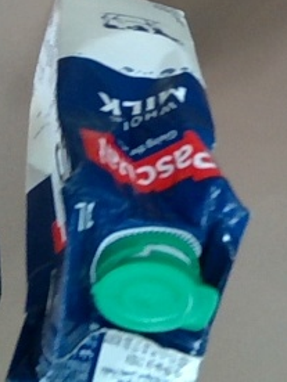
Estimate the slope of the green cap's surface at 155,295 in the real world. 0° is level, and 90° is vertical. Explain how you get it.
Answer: Normal (right, down, forward): (-0.06, 0.65, -0.76)
Up: (0.08, 0.63, -0.78)
Result: 8 deg.
